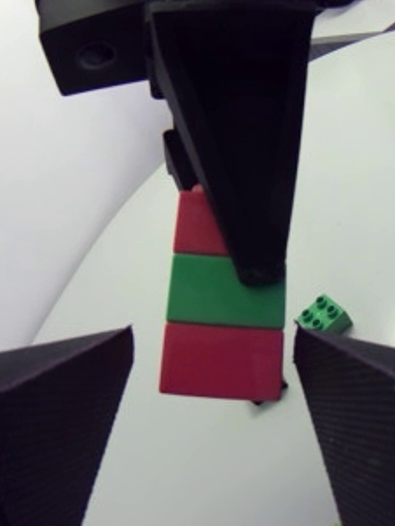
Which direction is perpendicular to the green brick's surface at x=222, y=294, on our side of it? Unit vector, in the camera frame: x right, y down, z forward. [-0.04, -0.24, -0.97]
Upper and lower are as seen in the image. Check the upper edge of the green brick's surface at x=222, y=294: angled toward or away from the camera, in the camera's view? away
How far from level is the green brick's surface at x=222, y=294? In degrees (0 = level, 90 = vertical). 49 deg
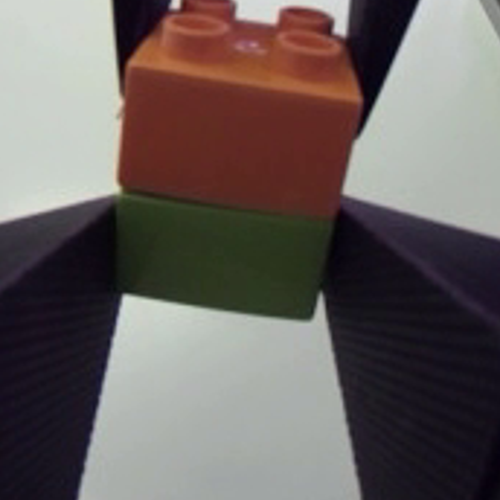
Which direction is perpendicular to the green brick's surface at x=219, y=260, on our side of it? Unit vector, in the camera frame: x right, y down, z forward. [-0.05, 0.57, -0.82]
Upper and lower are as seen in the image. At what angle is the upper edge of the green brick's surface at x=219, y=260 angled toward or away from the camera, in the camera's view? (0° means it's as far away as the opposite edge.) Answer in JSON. {"direction": "toward", "degrees": 36}
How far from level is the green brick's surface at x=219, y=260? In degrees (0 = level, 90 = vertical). 71 deg
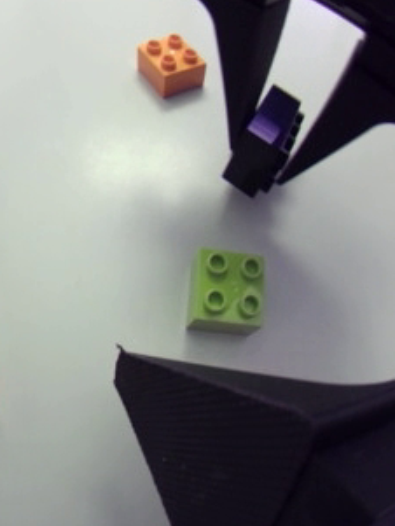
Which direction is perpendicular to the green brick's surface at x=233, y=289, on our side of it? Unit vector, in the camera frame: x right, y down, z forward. [0.21, -0.34, -0.92]
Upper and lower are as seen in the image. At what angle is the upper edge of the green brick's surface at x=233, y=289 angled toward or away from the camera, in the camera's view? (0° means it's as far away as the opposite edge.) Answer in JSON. {"direction": "away", "degrees": 17}
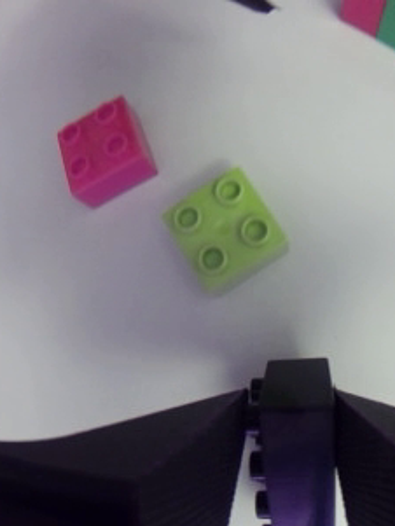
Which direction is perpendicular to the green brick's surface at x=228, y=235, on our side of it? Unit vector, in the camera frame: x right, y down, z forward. [-0.23, -0.19, -0.95]
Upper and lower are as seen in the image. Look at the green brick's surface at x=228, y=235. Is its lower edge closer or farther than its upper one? closer
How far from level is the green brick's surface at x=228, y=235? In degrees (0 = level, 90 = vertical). 2 deg
